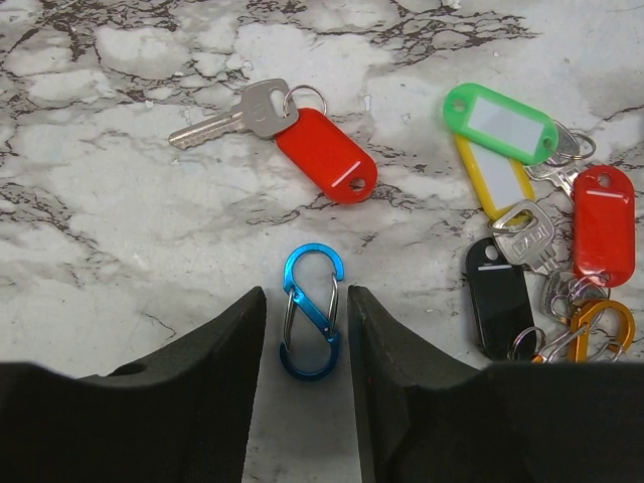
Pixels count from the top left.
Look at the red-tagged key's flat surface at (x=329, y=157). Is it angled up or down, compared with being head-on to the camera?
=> Up.
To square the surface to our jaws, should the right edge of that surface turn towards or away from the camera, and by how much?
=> Turn it 9° away from the camera.
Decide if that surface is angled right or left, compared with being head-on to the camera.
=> Left.
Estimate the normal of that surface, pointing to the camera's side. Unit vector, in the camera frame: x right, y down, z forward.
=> x=-0.16, y=-0.24, z=-0.96
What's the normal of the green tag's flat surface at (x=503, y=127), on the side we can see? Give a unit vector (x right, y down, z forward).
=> x=0.05, y=-0.06, z=-1.00
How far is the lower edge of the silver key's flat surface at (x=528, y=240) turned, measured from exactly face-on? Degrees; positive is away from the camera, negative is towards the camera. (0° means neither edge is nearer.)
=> -7
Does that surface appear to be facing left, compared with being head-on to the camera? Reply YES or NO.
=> NO
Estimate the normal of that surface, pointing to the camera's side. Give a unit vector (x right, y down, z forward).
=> x=0.08, y=-0.10, z=-0.99
